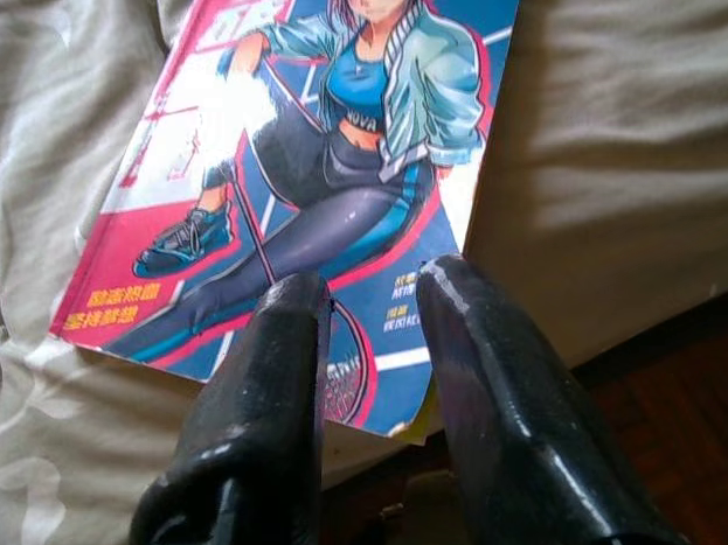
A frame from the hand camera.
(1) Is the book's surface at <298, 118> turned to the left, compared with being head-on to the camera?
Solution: Yes.
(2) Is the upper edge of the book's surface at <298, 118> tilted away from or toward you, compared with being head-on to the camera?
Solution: Away.
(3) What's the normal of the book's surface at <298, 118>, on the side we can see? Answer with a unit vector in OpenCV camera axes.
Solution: [-0.26, -0.31, -0.92]
